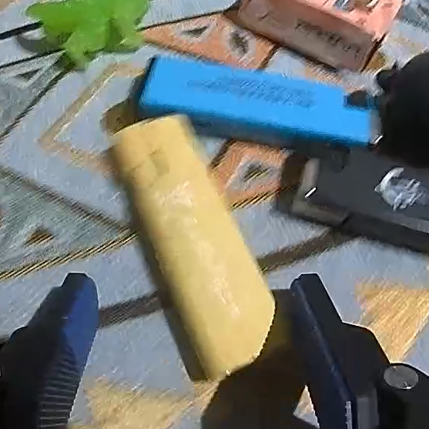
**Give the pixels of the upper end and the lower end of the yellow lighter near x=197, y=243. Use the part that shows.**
x=141, y=121 and x=254, y=364

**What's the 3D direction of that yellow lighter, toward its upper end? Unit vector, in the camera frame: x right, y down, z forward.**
(-0.42, -0.85, 0.31)

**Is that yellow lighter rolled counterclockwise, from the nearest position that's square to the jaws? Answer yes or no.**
Yes.

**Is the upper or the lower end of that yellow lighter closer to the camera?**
Lower.

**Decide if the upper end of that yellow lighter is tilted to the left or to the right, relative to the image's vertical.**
Left.

